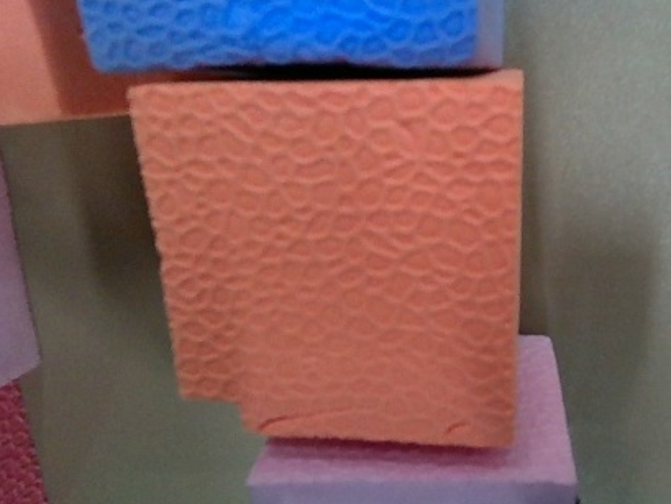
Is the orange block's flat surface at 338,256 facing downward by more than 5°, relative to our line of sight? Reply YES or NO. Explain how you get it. Normal (right, down, forward): [-0.29, 0.30, -0.91]
Result: YES
